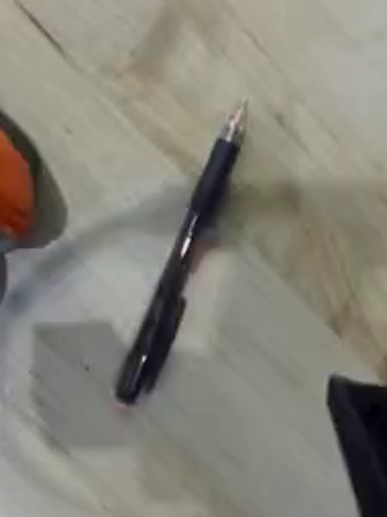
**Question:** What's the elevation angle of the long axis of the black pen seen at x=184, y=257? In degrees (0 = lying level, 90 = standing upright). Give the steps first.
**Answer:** Ends: lower x=127, y=405; upper x=244, y=102
Axis, upper to lower (right, down, forward): [-0.36, 0.93, 0.07]
Up: [0.04, 0.08, -1.00]
Result: 0°

